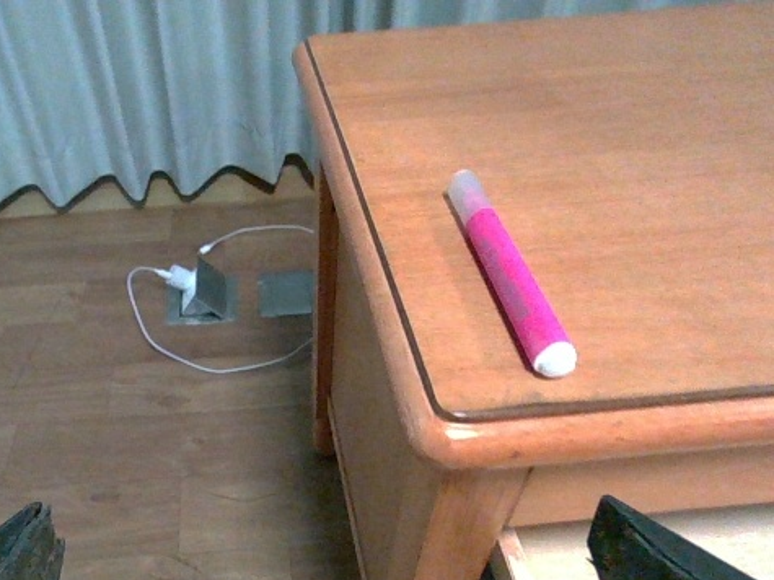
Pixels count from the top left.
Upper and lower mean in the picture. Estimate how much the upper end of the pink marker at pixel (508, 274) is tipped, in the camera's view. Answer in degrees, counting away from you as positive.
51
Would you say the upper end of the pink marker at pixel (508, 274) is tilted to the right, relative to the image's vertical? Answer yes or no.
no
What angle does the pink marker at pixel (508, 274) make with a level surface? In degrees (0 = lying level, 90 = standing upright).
2°
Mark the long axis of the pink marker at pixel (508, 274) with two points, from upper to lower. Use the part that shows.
(453, 174) and (563, 375)
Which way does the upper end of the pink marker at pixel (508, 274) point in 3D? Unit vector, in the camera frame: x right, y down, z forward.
[-0.19, -0.59, 0.79]
